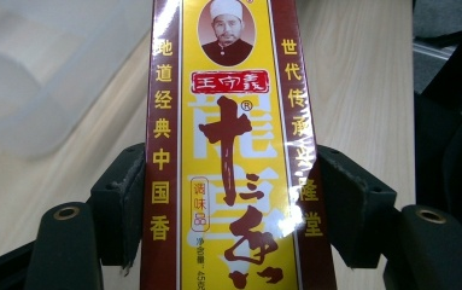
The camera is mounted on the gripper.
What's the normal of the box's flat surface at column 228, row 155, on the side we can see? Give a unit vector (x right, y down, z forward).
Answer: (0.09, -0.27, -0.96)
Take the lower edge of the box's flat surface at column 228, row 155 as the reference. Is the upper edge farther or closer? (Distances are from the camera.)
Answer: Farther.
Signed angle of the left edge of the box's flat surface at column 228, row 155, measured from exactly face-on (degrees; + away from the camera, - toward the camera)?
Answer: -5
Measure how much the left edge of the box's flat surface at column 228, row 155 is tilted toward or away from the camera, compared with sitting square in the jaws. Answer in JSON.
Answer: {"direction": "none", "degrees": 0}
